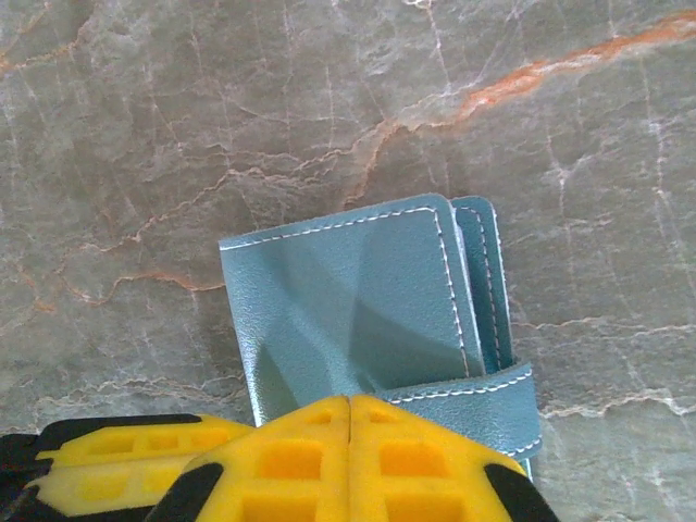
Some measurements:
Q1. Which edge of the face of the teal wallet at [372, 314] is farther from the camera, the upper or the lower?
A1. lower

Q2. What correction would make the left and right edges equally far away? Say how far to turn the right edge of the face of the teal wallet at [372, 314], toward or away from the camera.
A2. turn it away from the camera by 23°

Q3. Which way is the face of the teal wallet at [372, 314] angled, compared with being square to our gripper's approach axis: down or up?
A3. up

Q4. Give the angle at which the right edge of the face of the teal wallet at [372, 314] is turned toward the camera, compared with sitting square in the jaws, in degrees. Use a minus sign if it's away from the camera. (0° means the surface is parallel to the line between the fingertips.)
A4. 24

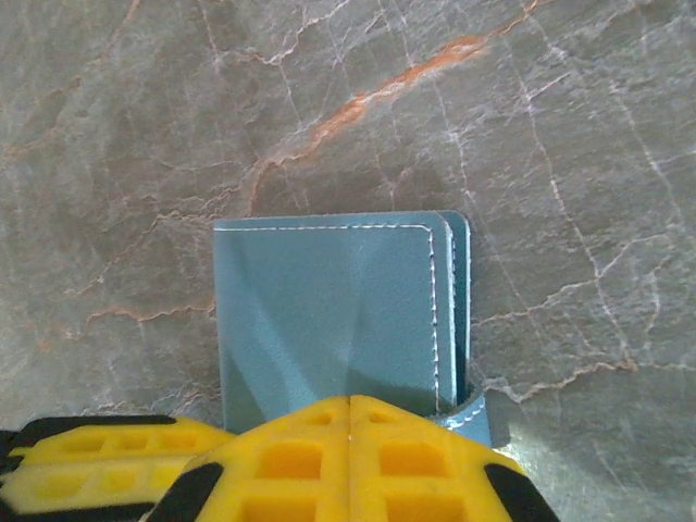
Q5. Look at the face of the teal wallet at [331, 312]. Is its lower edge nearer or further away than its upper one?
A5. further away

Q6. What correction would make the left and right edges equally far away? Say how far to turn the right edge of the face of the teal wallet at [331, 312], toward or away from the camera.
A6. turn it away from the camera by 35°

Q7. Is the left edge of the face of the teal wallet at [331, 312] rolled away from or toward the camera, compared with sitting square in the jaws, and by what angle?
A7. away by 31°

